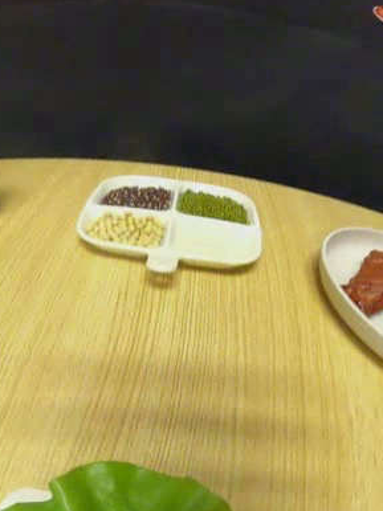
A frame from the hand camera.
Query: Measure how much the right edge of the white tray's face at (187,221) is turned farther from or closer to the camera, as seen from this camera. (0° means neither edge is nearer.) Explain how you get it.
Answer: Normal (right, down, forward): x=0.08, y=-0.82, z=-0.57
Result: 8° farther
